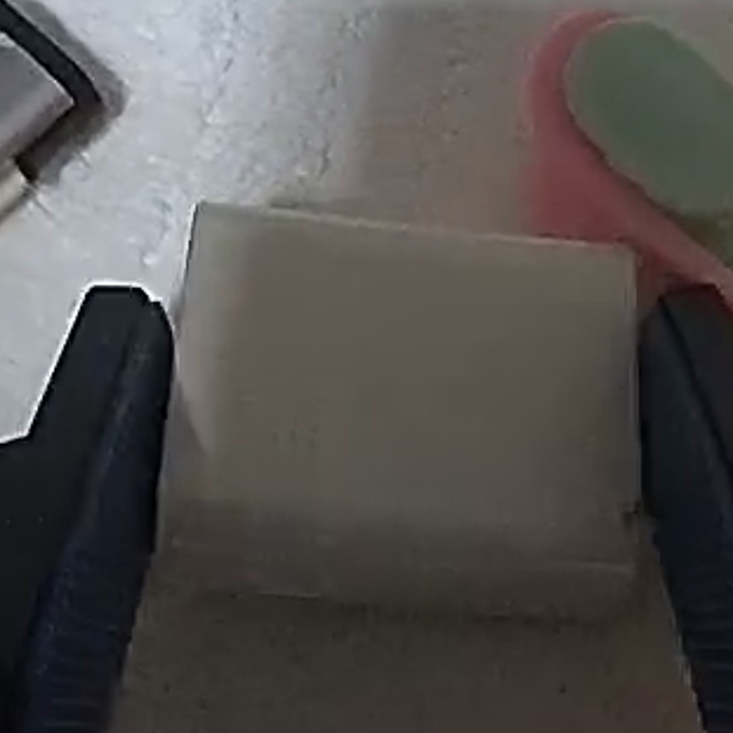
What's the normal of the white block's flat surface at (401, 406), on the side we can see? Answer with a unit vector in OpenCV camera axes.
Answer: (0.06, -0.29, -0.95)
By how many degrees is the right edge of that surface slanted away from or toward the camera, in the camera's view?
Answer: away from the camera by 5 degrees
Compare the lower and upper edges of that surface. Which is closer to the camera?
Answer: the lower edge
